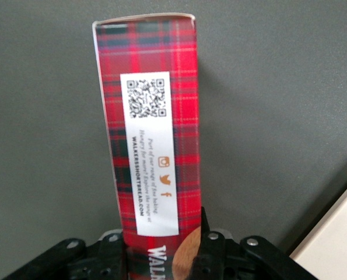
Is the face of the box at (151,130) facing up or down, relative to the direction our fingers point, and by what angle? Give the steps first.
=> Normal (right, down, forward): [-0.07, 0.24, -0.97]
Fingers: [0.04, -0.15, 0.99]
Result: down by 5°
